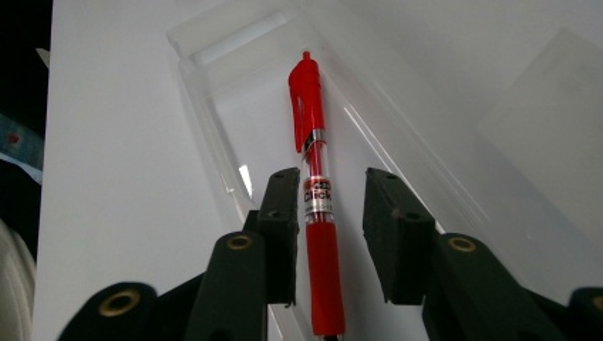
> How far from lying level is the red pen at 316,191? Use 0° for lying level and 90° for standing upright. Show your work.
Ends: upper 302,52; lower 331,339
Axis, lower to upper (right, down, forward): (-0.07, -0.89, 0.46)
Up: (-0.21, -0.43, -0.88)
Result: 1 deg
